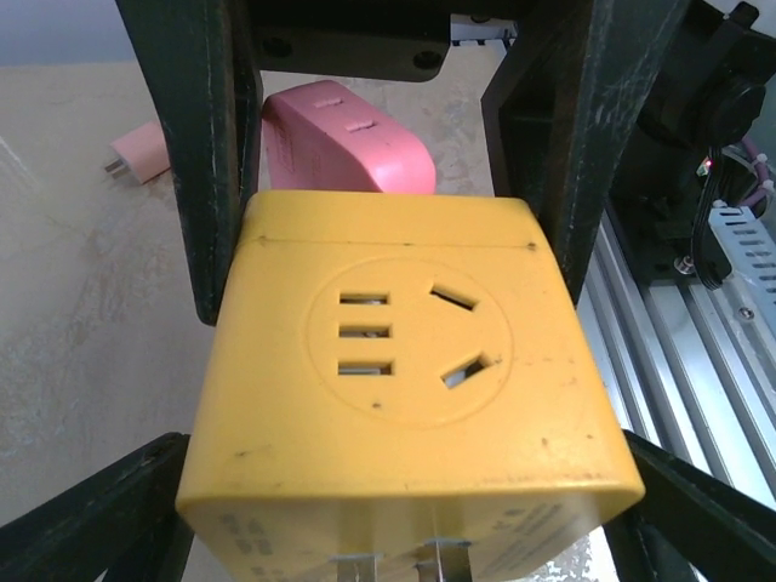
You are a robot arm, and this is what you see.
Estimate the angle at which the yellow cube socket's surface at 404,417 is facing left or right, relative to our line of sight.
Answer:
7° right
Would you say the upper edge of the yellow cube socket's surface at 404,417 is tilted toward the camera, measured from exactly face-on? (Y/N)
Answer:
N
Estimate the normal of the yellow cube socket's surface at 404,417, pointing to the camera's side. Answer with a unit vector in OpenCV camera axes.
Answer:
(0.08, -0.65, -0.76)
